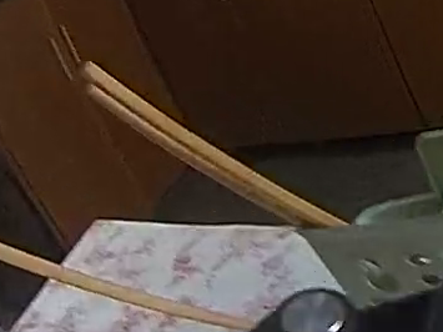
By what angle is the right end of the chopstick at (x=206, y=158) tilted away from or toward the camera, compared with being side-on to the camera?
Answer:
21 degrees away.
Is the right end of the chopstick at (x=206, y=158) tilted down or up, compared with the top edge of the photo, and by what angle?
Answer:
32 degrees down.
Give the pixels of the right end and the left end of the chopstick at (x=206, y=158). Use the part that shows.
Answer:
(x=340, y=233) and (x=79, y=71)
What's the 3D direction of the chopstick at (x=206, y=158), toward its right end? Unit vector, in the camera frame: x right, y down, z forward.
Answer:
x=0.82, y=0.45, z=0.37
